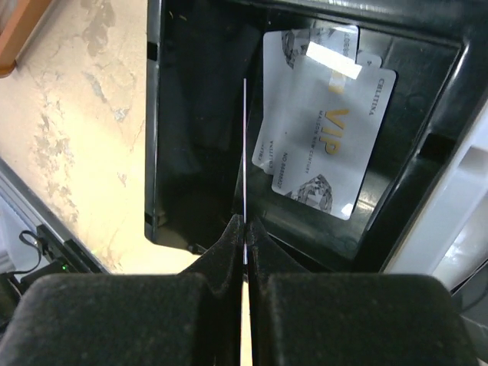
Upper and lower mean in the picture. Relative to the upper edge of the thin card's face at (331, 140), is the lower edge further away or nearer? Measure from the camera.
further away
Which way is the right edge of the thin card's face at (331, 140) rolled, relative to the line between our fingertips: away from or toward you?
toward
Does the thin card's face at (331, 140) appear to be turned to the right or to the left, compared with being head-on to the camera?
left
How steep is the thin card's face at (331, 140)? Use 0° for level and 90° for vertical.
2°
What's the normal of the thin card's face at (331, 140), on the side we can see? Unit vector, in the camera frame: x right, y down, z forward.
x=-0.56, y=0.31, z=-0.76
